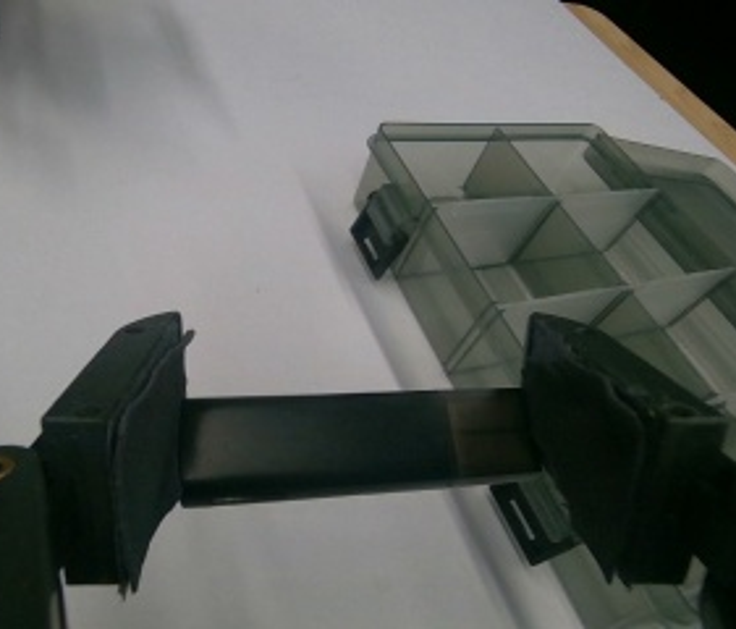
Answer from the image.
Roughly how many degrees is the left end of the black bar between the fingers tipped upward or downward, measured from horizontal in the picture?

4 deg downward

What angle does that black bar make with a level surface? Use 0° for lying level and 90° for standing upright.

11 deg

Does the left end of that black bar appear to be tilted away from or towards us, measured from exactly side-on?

towards us

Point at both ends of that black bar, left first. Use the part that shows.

x=181, y=456 and x=534, y=434

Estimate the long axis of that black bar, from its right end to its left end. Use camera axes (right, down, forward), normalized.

x=-0.98, y=0.04, z=-0.20

